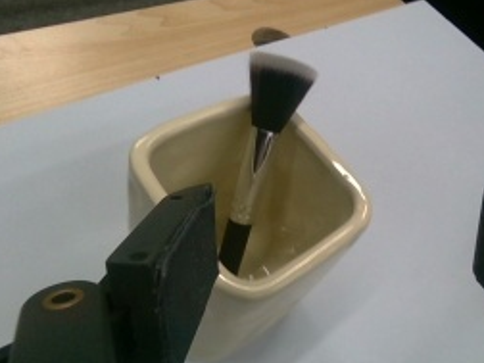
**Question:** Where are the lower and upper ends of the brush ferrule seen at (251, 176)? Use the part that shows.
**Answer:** (237, 222) and (266, 130)

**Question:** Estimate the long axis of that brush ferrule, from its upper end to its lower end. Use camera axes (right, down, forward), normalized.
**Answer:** x=-0.27, y=0.91, z=0.31

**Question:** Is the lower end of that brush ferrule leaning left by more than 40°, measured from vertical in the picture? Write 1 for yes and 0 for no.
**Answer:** 0

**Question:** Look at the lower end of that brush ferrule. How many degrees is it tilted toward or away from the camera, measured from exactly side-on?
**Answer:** Away from the camera by 17°.

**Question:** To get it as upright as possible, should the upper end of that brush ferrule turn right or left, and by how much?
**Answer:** Turn it right by 4°.

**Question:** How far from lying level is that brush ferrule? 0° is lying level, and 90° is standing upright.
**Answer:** 55°.

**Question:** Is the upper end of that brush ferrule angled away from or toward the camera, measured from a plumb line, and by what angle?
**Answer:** Away from the camera by 35°.

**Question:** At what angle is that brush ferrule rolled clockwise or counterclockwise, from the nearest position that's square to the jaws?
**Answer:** Clockwise by 19°.

